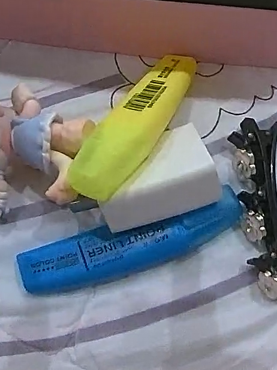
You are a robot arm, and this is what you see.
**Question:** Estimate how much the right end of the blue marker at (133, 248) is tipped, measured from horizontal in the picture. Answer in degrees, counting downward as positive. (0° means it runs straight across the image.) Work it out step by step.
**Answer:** Ends: right (242, 207); left (20, 275)
Result: -17

